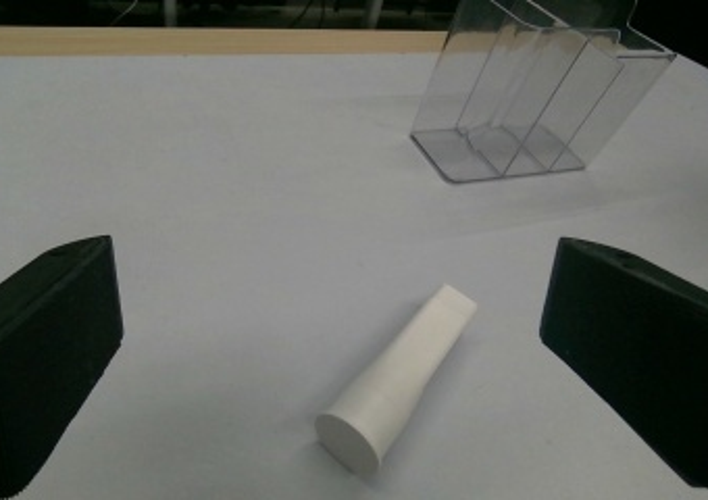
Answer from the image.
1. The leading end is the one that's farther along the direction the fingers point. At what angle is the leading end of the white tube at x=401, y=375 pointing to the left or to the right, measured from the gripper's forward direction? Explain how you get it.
Ends: upper x=459, y=293; lower x=340, y=460
Axis, lower to upper (right, down, forward): x=0.53, y=-0.48, z=0.70
Fingers: x=-0.11, y=-0.30, z=0.95
Result: 39 deg right.
